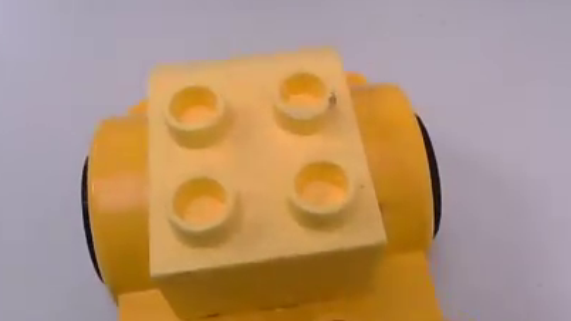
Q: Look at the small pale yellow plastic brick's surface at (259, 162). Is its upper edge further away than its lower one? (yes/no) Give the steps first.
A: Normal (right, down, forward): x=-0.02, y=-0.54, z=-0.84
Result: Yes.
